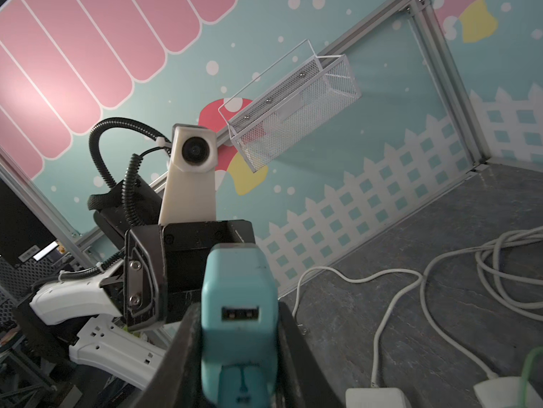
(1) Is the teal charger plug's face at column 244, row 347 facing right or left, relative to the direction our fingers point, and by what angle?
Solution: 0 degrees.
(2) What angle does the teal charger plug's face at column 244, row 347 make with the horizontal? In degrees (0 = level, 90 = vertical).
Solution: 74 degrees.
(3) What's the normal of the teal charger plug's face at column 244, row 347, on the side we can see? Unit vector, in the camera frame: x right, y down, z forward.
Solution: (0.13, 0.00, -0.99)
